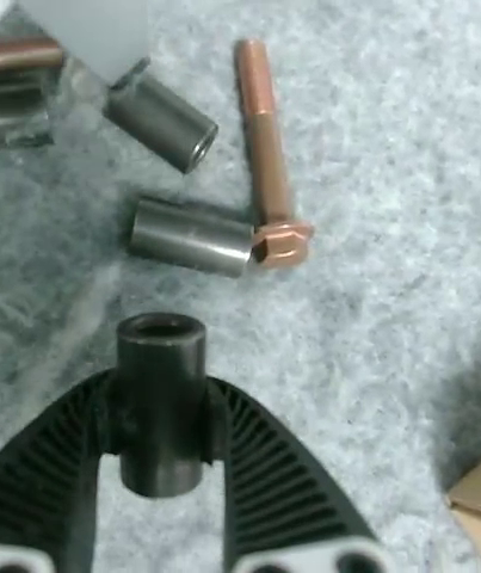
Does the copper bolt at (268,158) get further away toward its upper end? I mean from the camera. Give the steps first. Ends: upper (248,38); lower (286,267)
Axis, lower to upper (right, down, forward): [-0.14, -0.96, 0.26]
Result: Yes
